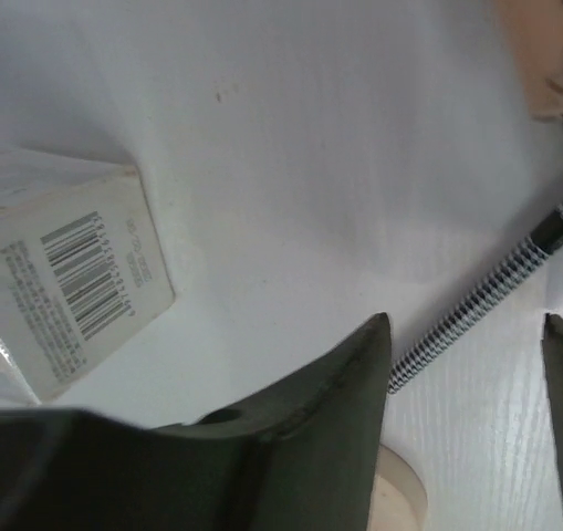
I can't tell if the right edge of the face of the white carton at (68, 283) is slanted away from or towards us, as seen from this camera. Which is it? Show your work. Normal (right, down, forward): [0.84, 0.18, -0.51]
Result: Away from us.
